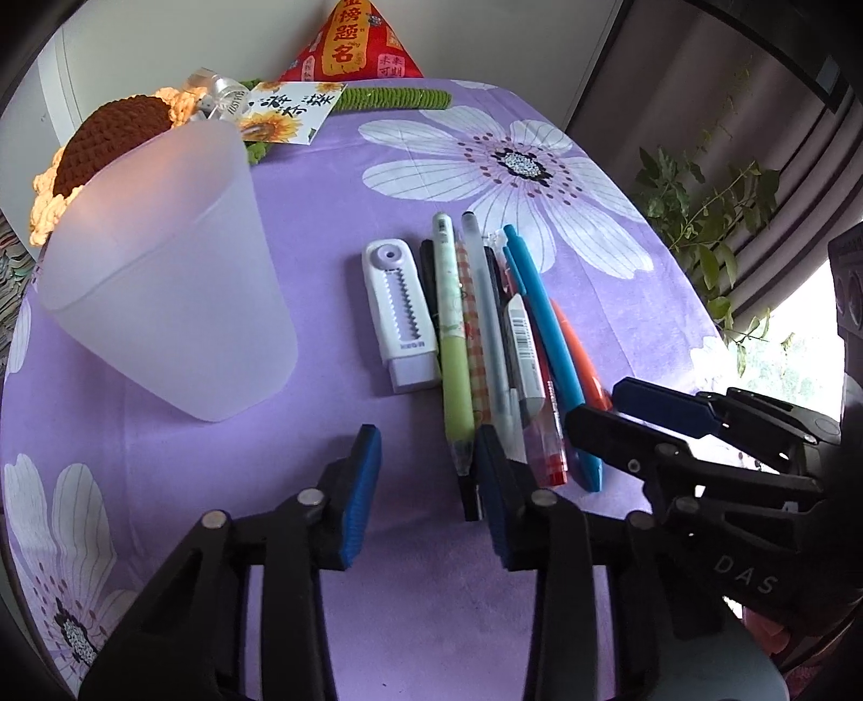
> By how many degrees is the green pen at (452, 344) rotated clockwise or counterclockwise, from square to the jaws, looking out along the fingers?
4 deg CCW
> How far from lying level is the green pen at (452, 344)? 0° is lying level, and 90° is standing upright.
0 deg
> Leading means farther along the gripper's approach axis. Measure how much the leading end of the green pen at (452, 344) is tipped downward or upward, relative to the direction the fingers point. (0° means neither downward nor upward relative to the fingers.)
50 deg up
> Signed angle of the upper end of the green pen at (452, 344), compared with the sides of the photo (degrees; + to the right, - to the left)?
-5
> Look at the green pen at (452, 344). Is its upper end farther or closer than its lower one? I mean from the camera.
farther
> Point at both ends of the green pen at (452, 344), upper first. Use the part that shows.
(439, 212) and (463, 475)
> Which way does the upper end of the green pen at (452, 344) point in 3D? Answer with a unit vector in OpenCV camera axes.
x=-0.06, y=-0.91, z=0.42
